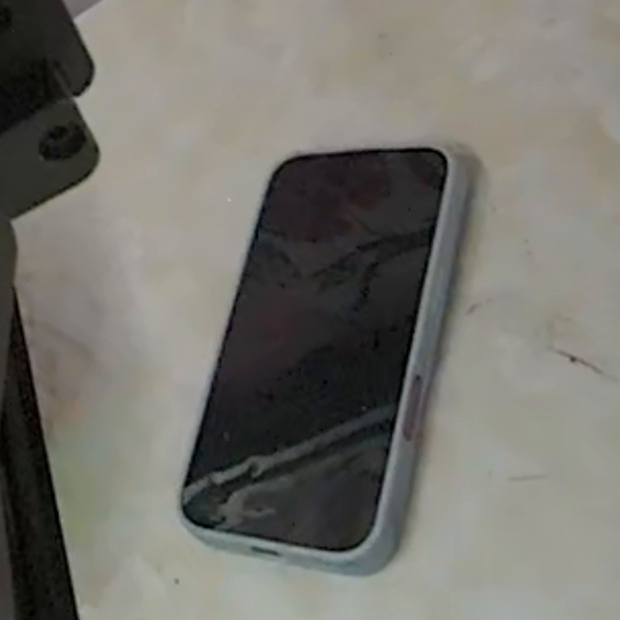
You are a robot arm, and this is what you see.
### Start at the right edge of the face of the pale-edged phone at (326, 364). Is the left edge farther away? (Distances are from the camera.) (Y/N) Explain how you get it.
Normal (right, down, forward): (-0.45, -0.53, -0.72)
Result: Y

